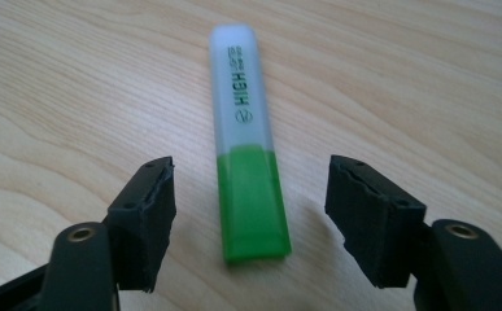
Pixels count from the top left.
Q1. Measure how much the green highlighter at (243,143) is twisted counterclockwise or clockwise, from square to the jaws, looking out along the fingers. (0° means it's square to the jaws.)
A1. 6 degrees CCW

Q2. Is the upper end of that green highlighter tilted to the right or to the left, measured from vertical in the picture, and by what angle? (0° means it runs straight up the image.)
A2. 6 degrees left

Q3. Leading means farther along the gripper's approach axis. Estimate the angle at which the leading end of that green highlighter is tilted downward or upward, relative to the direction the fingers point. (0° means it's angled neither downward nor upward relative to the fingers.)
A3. 46 degrees up

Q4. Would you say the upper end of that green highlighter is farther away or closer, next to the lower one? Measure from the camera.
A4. farther away

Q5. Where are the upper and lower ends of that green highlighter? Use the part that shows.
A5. (230,23) and (256,259)

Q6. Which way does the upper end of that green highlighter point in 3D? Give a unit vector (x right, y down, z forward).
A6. [-0.11, -0.89, 0.44]

